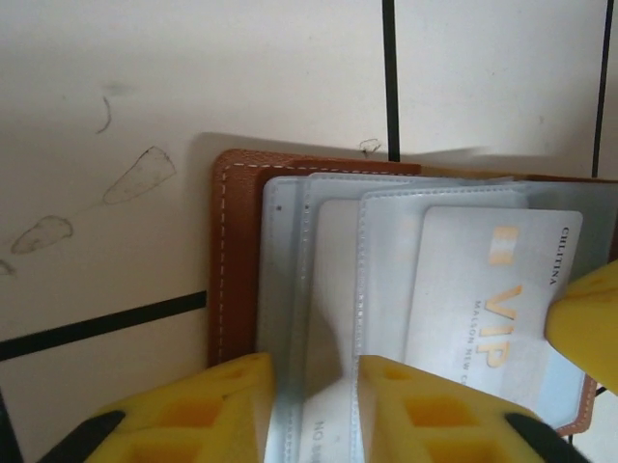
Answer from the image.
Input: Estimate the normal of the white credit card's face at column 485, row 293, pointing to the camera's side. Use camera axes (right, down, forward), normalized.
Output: [0.33, 0.25, -0.91]
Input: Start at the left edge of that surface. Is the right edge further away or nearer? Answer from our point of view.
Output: further away
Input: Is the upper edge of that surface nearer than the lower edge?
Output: yes
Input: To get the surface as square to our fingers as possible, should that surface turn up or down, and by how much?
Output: turn it 11 degrees down
